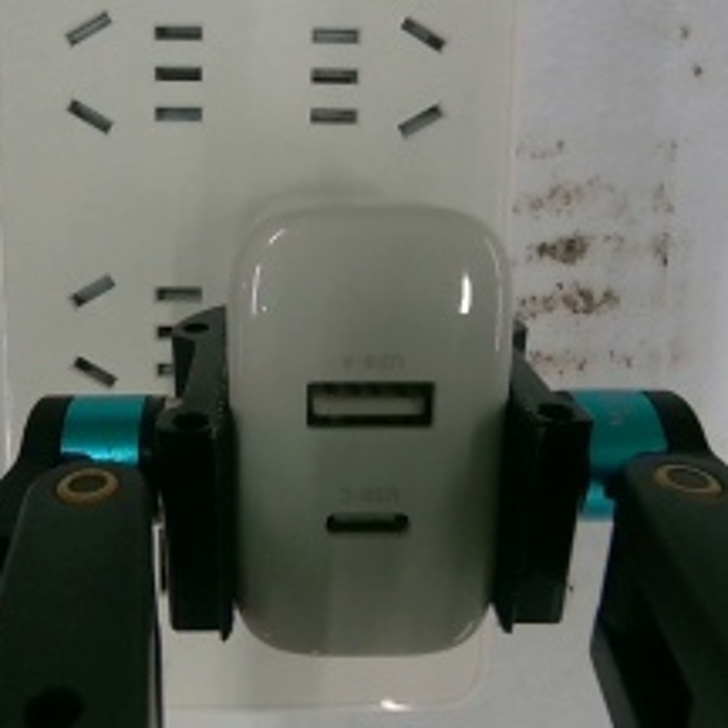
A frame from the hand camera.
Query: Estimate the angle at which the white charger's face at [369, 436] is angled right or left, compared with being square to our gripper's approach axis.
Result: 1 degree left
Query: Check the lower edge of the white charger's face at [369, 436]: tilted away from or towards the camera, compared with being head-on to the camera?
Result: away from the camera
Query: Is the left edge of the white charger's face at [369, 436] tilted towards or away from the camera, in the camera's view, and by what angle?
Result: 7 degrees towards the camera
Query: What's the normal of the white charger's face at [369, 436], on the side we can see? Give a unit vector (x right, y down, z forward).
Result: [0.12, 0.20, -0.97]
